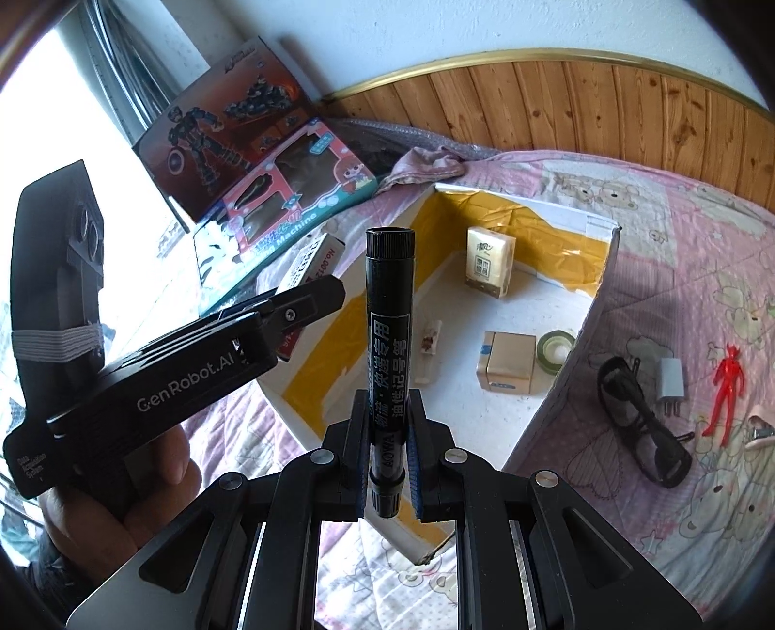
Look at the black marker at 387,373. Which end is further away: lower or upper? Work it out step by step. Ends: upper 388,227; lower 386,517
Axis, lower to upper (right, down, forward): (0.00, -0.94, -0.35)
Result: Lower.
